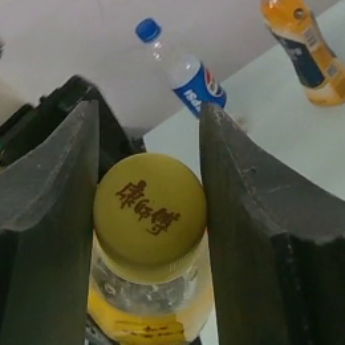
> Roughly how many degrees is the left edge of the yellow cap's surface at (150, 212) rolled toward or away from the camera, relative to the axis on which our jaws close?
1° away from the camera
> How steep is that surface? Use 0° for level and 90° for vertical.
37°
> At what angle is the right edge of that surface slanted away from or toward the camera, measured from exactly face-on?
2° toward the camera
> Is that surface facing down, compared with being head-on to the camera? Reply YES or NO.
NO
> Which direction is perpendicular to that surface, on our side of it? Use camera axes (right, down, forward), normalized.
[0.00, -0.36, -0.93]
